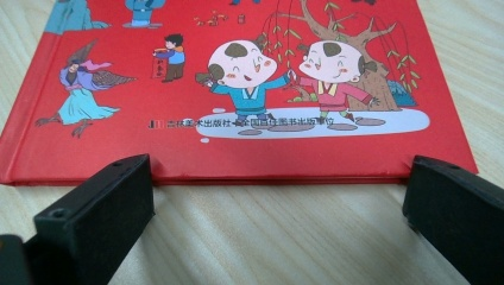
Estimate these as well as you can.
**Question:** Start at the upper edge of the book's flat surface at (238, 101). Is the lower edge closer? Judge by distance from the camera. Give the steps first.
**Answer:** Normal (right, down, forward): [-0.03, -0.42, -0.91]
Result: Yes.

